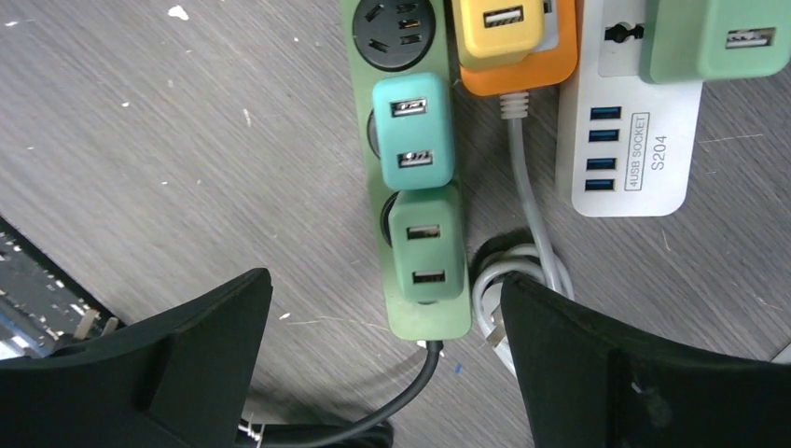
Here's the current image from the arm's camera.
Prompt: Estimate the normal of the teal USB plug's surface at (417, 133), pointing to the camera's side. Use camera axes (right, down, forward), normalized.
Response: [-0.15, 0.28, -0.95]

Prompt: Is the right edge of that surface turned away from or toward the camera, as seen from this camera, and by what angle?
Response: toward by 5°

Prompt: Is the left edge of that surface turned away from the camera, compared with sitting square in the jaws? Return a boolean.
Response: true

